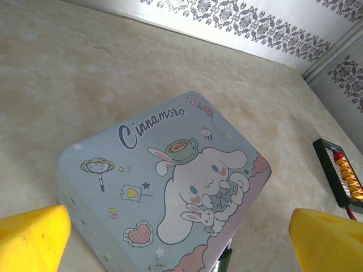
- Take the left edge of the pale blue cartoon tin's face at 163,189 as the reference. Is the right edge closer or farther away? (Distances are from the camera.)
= Farther away.
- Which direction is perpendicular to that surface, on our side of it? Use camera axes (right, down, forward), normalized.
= [0.43, -0.56, -0.71]
